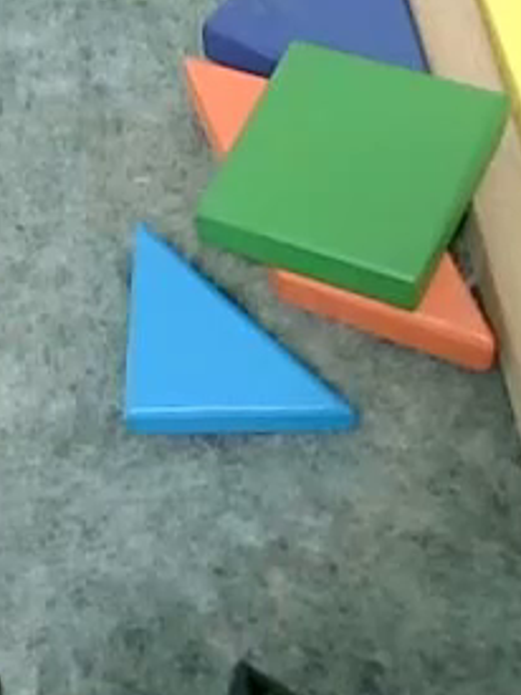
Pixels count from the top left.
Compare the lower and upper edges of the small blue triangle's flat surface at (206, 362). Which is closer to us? lower
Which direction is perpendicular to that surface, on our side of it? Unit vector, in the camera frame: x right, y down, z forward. (0.01, -0.56, -0.83)
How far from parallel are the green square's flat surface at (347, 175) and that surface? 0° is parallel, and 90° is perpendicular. 6 degrees
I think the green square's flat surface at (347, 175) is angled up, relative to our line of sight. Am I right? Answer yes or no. yes
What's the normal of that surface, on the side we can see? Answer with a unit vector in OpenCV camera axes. (-0.02, -0.47, -0.88)
